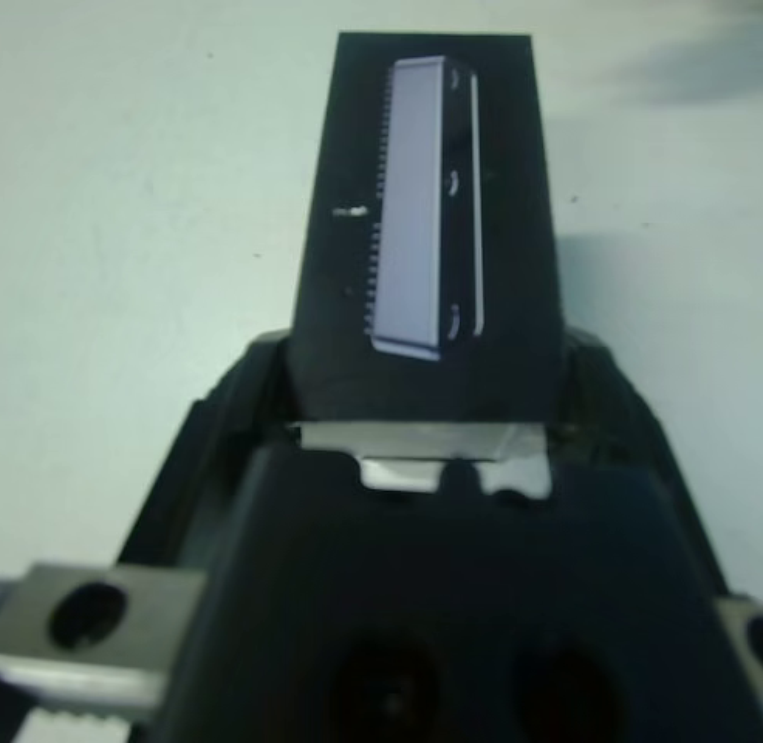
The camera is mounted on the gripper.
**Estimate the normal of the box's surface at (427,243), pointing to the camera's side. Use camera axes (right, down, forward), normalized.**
x=-0.12, y=-0.35, z=-0.93

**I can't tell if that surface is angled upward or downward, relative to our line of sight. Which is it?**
Upward.

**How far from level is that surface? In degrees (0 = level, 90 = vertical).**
9 degrees.

